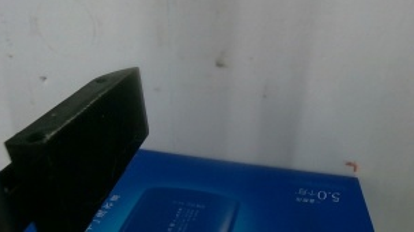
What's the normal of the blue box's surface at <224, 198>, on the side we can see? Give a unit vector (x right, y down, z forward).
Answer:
[0.00, -0.90, -0.44]
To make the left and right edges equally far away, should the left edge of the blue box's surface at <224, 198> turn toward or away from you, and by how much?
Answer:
turn it 1 deg away from me
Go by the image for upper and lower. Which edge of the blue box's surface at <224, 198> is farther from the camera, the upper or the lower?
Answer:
upper
